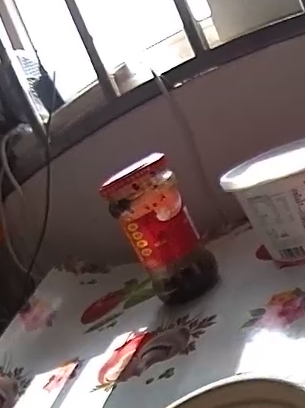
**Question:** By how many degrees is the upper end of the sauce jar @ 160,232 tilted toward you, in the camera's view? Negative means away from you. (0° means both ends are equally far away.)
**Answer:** 11

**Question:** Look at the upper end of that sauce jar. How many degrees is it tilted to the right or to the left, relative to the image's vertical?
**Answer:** 28° to the left

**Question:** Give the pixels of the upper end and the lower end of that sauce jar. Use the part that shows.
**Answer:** 127,167 and 195,297

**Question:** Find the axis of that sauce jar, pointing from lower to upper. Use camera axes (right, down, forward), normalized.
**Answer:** [-0.47, -0.87, -0.13]

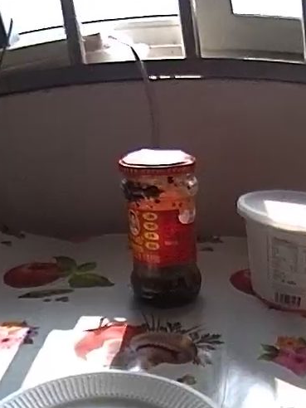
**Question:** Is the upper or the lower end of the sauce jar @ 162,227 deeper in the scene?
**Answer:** the lower end

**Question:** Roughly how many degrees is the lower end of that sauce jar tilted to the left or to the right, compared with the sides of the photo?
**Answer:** 4° to the right

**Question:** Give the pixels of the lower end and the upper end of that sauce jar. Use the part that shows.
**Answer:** 166,307 and 156,148

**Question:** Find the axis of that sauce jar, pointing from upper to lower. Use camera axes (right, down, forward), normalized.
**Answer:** [0.05, 0.96, 0.28]

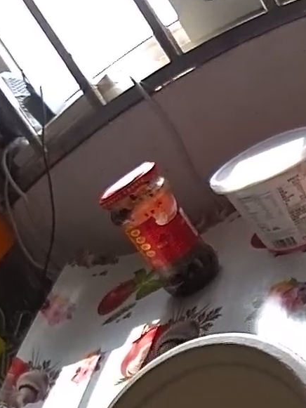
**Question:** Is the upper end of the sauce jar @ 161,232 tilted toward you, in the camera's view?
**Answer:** yes

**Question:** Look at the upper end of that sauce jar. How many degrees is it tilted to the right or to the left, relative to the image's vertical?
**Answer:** 36° to the left

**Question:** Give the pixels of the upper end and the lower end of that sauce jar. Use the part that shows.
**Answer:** 122,177 and 201,288

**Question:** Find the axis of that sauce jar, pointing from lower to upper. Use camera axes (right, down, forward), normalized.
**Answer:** [-0.57, -0.80, -0.20]

